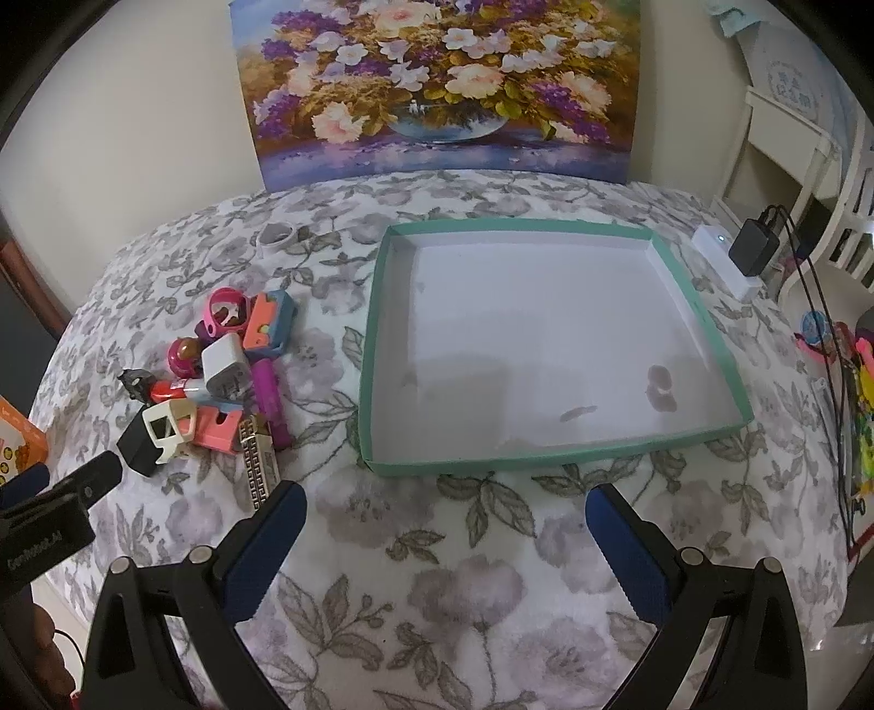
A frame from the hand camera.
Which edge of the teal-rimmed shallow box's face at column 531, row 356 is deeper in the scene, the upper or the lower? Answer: the upper edge
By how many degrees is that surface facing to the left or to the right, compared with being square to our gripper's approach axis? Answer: 4 degrees to the left
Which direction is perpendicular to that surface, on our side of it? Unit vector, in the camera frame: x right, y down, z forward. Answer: (-0.07, -0.56, -0.82)
